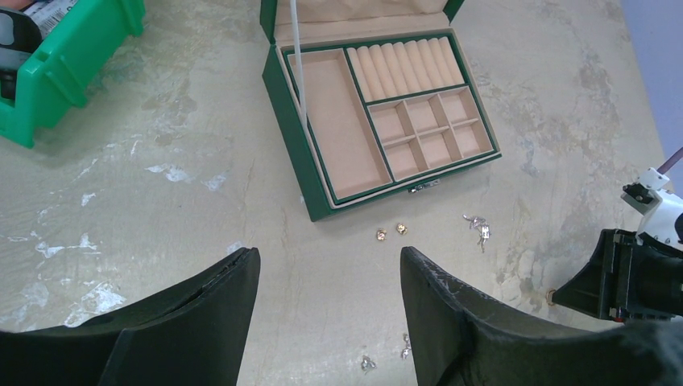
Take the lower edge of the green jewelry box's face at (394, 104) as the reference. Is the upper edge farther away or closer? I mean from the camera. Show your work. Normal (right, down, forward): (0.36, -0.08, -0.93)
Result: farther away
